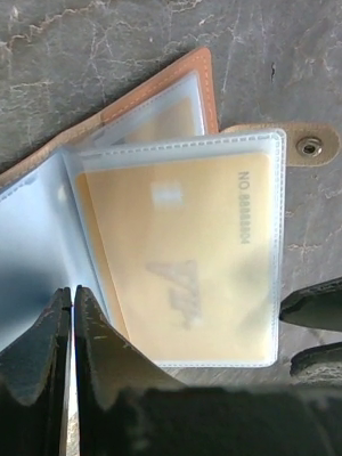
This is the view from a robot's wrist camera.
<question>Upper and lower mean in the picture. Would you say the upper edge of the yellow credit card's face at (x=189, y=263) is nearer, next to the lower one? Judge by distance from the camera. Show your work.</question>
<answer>Normal (right, down, forward): (-0.18, 0.51, -0.84)
Result: yes</answer>
